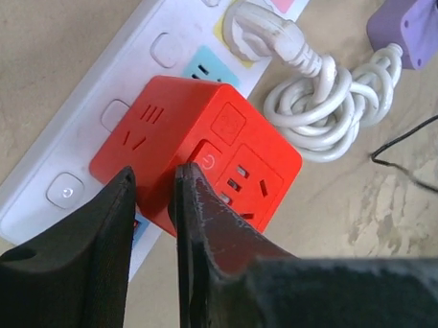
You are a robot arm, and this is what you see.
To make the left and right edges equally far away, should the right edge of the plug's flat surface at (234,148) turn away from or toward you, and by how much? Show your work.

Normal (right, down, forward): x=0.54, y=0.16, z=-0.83
Result: Turn it toward me by 35°

